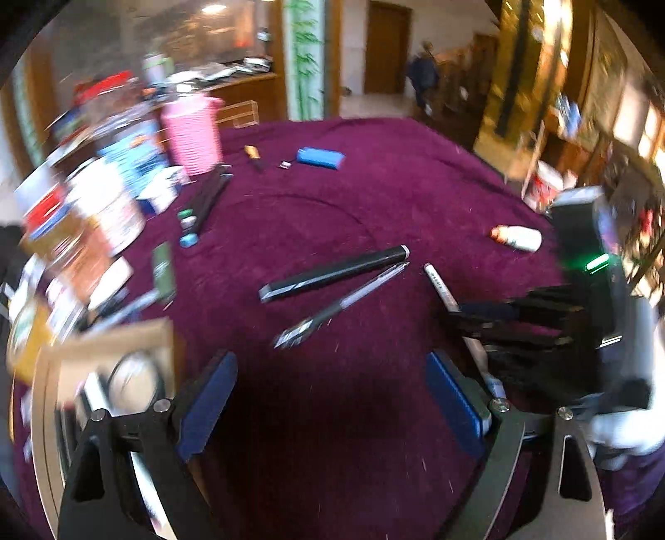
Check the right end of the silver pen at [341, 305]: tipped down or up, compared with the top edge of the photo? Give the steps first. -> Ends: right [408, 261]; left [274, 347]
Result: Up
